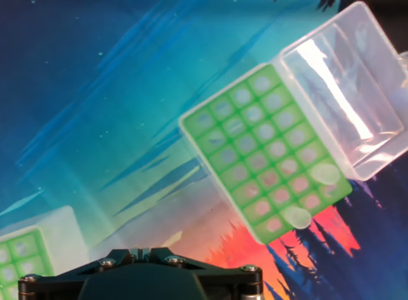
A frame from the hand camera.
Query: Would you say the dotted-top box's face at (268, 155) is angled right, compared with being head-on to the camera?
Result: Yes.
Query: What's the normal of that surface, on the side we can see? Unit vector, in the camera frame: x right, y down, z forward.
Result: (0.09, 0.04, -0.99)
